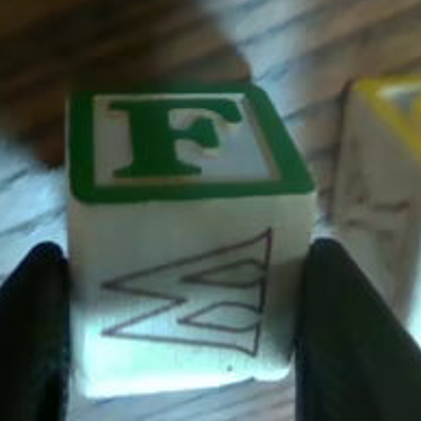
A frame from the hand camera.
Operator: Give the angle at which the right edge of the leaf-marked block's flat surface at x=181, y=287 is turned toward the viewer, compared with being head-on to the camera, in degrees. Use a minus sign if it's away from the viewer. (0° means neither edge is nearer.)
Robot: -7
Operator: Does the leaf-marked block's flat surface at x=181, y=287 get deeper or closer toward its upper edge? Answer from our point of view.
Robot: Closer.
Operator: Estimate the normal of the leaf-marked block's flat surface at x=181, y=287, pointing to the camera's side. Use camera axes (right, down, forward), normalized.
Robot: x=0.14, y=0.50, z=-0.86
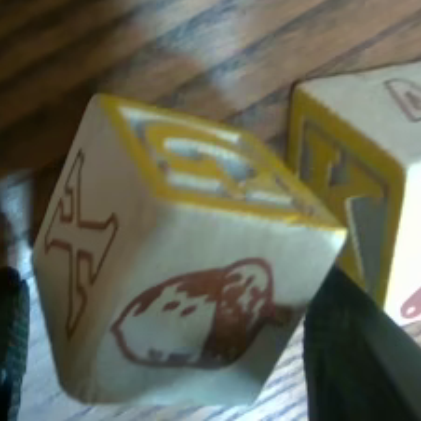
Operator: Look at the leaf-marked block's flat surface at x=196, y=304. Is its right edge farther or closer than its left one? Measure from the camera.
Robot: Farther.
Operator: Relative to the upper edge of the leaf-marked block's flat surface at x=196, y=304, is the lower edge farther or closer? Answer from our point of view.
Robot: Farther.
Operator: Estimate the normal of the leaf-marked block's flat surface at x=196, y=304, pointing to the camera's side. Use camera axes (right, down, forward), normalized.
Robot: x=0.33, y=0.50, z=-0.80
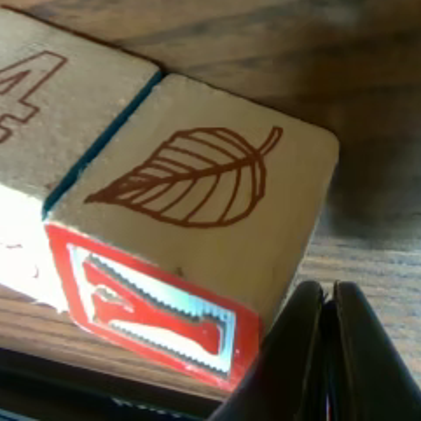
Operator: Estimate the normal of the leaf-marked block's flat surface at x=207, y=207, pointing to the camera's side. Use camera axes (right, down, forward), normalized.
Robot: x=0.03, y=-0.53, z=-0.85
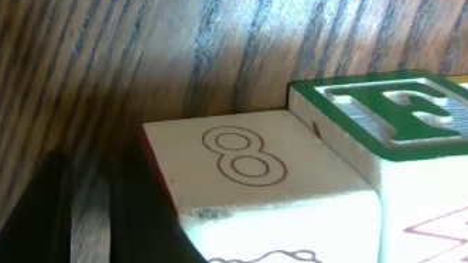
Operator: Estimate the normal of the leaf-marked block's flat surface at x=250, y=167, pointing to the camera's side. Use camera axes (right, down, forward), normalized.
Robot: x=0.06, y=-0.85, z=-0.53
